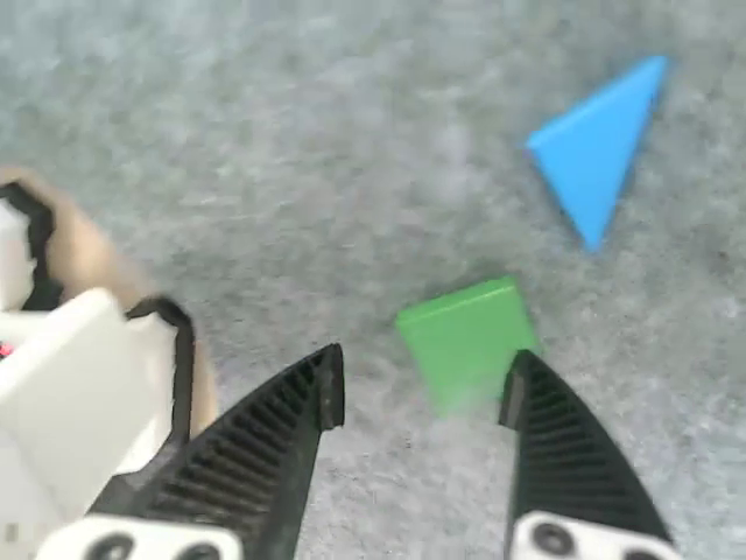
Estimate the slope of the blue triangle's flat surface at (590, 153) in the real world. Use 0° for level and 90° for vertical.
4°
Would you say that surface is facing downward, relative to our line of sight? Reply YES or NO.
YES
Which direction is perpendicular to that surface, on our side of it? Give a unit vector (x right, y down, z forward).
[-0.01, 0.45, -0.89]
